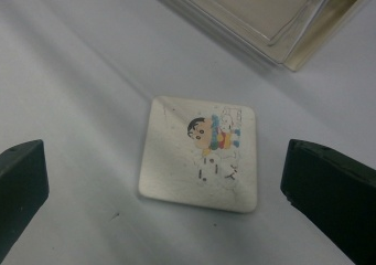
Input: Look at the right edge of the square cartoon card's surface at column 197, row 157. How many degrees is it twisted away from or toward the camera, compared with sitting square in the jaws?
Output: 2 deg toward.
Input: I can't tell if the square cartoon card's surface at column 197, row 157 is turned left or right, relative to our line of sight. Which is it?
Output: Right.
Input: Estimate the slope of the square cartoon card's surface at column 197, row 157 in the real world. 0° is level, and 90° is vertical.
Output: 1 deg.
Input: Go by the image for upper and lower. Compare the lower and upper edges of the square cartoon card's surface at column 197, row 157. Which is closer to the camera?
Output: Lower.
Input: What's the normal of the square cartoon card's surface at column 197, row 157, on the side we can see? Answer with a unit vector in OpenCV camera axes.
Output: x=0.14, y=-0.39, z=-0.91
